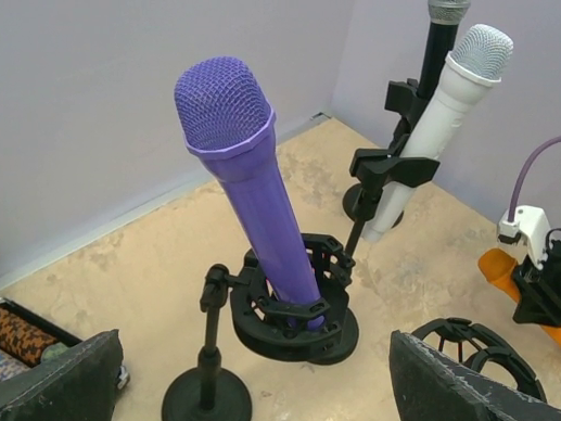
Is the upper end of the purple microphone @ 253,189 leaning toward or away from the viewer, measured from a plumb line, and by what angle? toward the viewer by 3 deg
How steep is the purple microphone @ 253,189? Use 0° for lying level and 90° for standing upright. 67 deg
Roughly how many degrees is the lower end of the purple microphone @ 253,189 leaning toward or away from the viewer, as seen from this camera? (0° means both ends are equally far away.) away from the viewer by 43 deg
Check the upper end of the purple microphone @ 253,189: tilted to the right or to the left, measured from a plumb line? to the left
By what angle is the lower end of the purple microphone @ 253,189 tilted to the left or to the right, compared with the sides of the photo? to the right by 24 deg
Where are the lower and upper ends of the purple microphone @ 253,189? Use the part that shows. 303,305 and 198,63
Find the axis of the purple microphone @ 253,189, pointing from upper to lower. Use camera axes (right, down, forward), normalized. [0.27, 0.68, 0.69]
